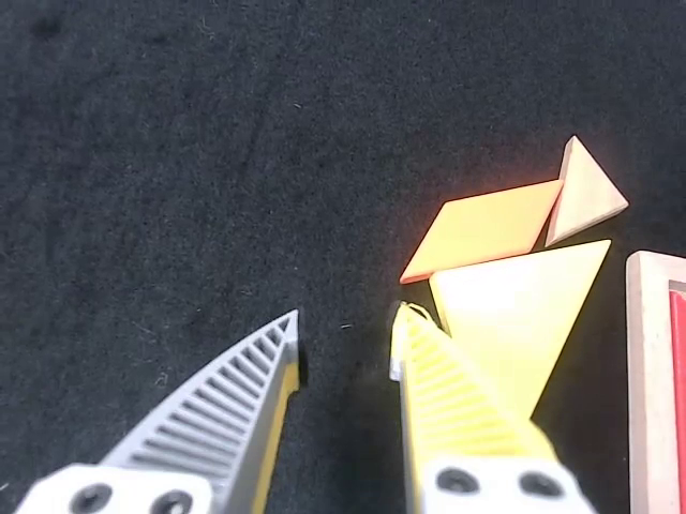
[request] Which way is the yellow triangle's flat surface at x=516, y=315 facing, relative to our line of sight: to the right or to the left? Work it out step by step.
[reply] Normal (right, down, forward): x=0.07, y=-0.35, z=-0.93
Result: To the right.
